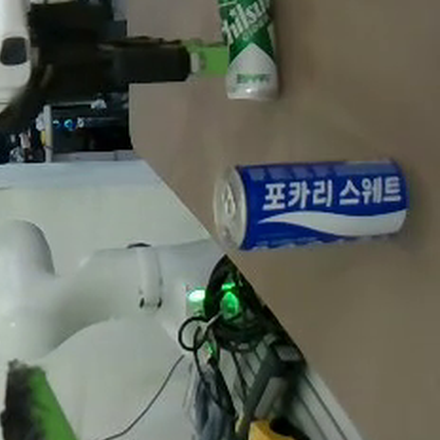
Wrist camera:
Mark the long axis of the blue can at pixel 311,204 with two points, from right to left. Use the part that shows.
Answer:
406,194 and 214,213
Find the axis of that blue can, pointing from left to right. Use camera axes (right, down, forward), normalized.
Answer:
(0.94, -0.08, 0.34)
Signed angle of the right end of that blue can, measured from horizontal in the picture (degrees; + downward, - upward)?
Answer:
-6
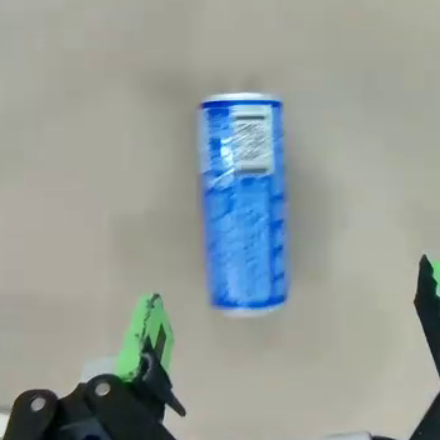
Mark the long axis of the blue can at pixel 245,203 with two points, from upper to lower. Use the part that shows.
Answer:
238,93 and 253,314
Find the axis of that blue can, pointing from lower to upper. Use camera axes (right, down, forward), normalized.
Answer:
(-0.08, -0.98, -0.20)
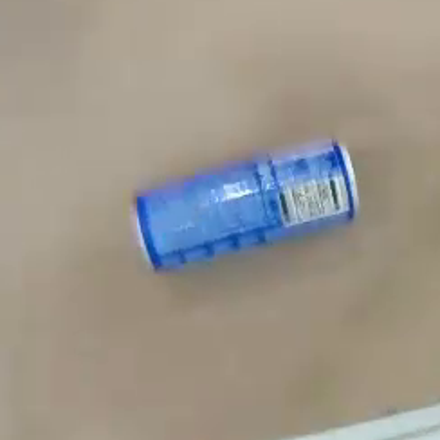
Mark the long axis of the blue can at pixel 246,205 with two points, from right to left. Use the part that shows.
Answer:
354,177 and 138,237
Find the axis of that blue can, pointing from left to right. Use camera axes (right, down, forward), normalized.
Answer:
(0.96, -0.26, -0.05)
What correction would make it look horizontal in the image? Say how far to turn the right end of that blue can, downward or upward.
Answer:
turn it 16° downward
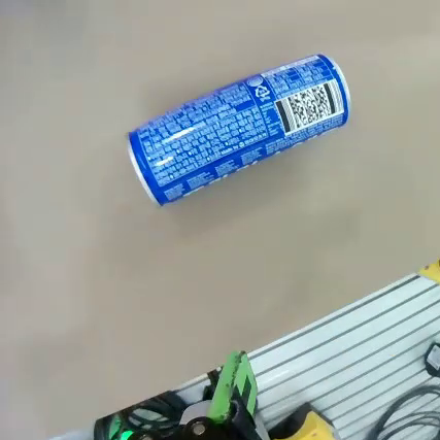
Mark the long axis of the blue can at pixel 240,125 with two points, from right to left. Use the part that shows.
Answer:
345,83 and 138,177
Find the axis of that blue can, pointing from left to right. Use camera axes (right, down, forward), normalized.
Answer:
(0.89, -0.46, -0.02)
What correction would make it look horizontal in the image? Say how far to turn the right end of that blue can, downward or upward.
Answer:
turn it 24° downward
